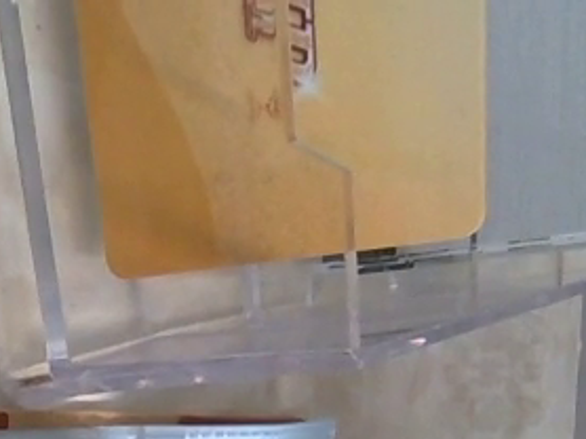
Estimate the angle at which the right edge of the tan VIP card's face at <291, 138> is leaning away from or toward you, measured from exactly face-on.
Away by 3 deg
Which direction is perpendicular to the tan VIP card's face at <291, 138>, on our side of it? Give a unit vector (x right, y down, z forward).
x=0.06, y=-0.05, z=-1.00
